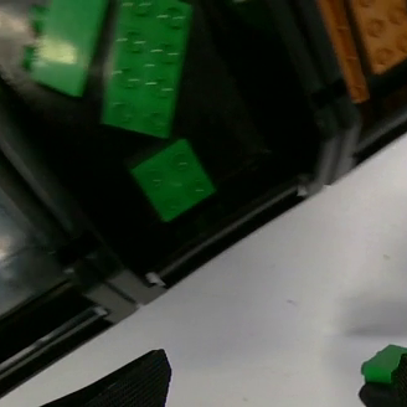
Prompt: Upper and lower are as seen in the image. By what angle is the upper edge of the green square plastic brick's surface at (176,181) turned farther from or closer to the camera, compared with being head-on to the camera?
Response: closer by 5 degrees

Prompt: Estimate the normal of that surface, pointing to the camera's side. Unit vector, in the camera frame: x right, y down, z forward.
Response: x=0.18, y=0.12, z=-0.98

